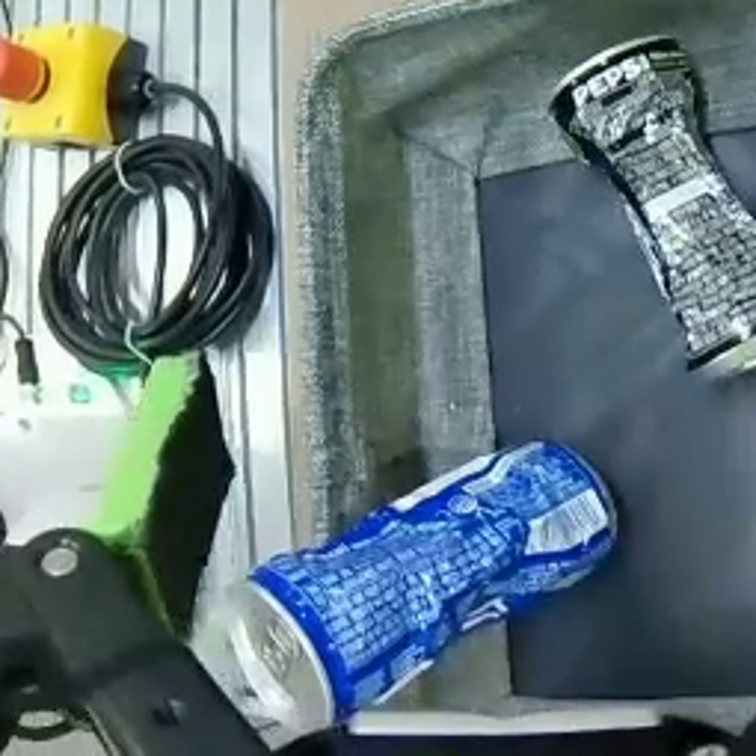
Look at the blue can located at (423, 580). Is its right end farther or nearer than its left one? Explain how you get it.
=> Ends: right (595, 472); left (246, 681)
Axis, left to right (right, down, forward): [0.77, -0.36, 0.53]
Result: farther
